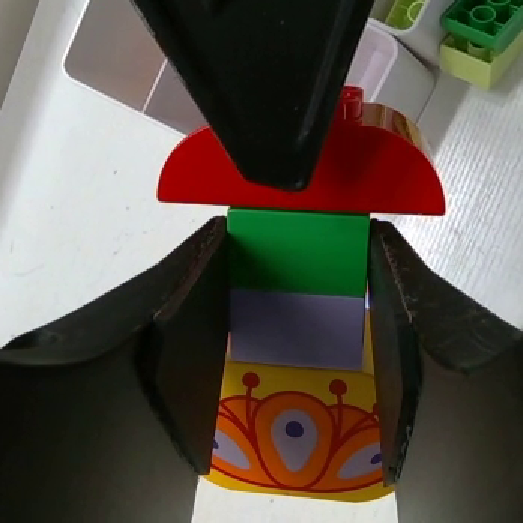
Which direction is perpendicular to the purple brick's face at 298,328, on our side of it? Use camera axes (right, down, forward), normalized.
[-0.16, 0.34, -0.93]

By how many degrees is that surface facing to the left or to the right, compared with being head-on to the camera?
to the left by 6°

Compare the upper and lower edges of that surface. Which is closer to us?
the upper edge

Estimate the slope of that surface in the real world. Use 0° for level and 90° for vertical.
29°

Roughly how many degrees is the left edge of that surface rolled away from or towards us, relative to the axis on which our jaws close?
away from us by 3°

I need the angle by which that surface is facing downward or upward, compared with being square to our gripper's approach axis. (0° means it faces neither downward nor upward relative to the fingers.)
upward by 40°

